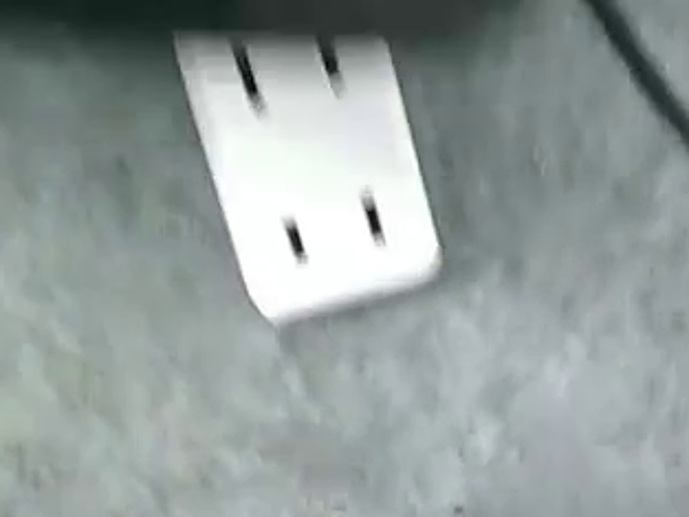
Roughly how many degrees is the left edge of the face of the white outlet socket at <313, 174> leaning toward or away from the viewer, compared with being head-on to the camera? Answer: 4 degrees toward the viewer
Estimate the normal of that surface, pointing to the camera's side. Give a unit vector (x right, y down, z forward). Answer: x=0.09, y=-0.04, z=-0.99
